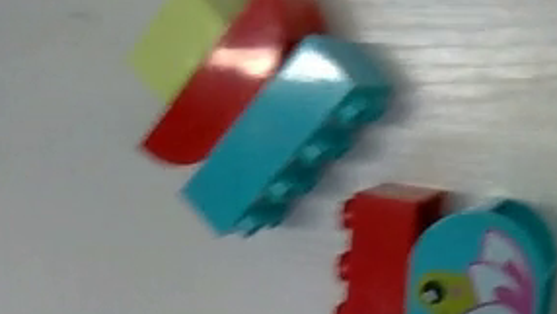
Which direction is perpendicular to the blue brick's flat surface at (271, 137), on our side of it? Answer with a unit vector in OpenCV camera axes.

x=-0.43, y=0.09, z=-0.90

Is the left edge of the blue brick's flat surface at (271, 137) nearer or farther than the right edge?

Farther.

